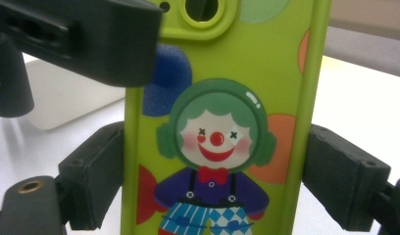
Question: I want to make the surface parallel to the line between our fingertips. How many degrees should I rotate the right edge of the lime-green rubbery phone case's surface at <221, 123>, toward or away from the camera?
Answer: turn it away from the camera by 2°

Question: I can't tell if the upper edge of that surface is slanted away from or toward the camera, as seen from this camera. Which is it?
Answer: toward the camera

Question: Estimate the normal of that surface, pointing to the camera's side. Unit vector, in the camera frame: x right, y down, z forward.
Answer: (0.01, 0.19, -0.98)

